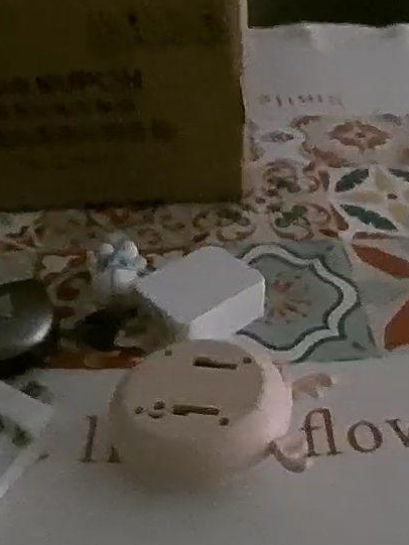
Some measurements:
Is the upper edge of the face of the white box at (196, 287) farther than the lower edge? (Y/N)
Y

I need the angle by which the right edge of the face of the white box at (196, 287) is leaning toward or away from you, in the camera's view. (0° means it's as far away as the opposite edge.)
Toward by 3°.

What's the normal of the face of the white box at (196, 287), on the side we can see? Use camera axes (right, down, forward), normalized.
(-0.03, -0.79, -0.62)

